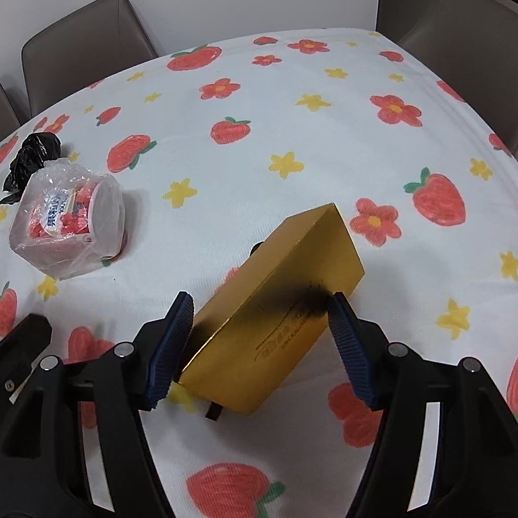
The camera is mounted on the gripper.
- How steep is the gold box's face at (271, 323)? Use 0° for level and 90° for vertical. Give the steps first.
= Normal (right, down, forward): x=0.53, y=0.19, z=-0.83
Up: x=-0.10, y=-0.39, z=-0.91
Result: 51 degrees.
